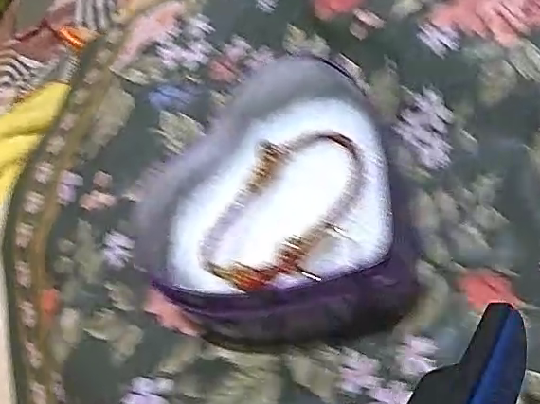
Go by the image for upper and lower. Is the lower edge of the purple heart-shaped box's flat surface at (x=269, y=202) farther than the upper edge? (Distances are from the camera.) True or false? false
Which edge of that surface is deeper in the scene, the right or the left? left
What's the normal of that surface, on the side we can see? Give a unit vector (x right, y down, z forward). [-0.44, -0.58, -0.68]
